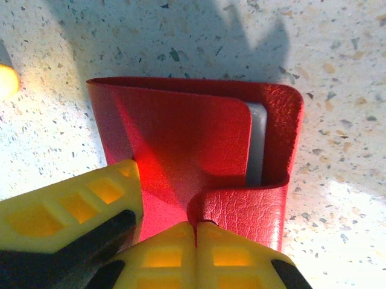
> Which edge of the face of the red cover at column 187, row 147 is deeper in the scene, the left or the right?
left
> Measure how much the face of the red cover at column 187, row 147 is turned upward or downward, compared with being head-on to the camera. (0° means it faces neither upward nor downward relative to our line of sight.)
down by 26°
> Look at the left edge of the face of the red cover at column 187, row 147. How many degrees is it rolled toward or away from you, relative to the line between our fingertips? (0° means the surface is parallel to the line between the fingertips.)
away by 25°
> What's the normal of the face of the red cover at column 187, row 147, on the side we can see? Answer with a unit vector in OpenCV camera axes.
[-0.43, 0.38, -0.82]
